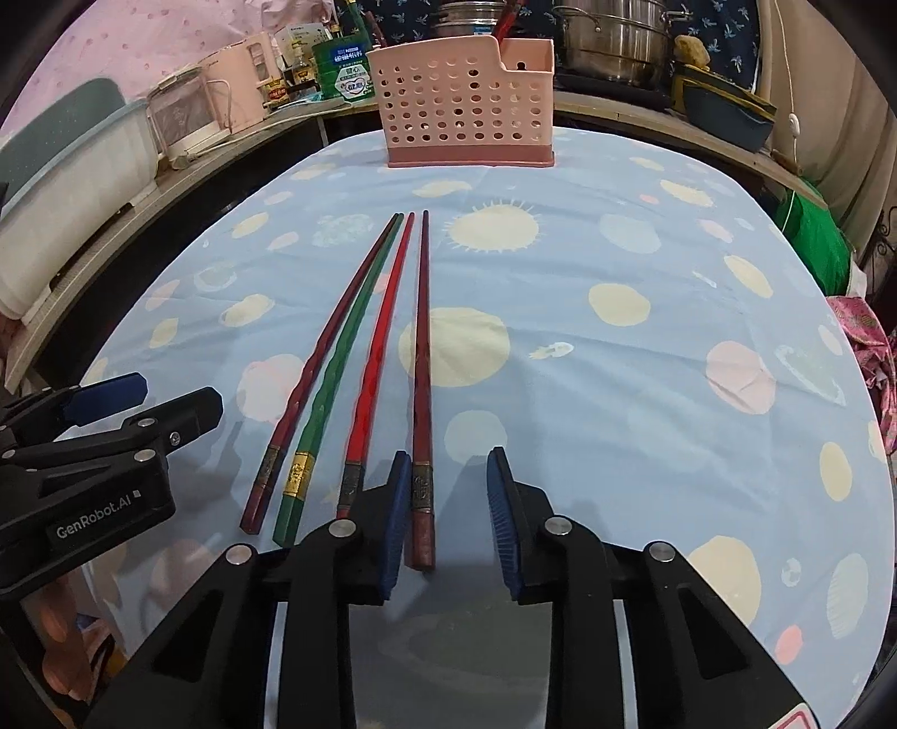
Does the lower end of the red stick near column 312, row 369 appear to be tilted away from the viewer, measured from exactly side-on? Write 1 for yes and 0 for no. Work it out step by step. Ends: lower column 248, row 534; upper column 397, row 213
Axis, upper to lower (right, down, forward): [-0.16, 0.78, -0.61]
Result: 0
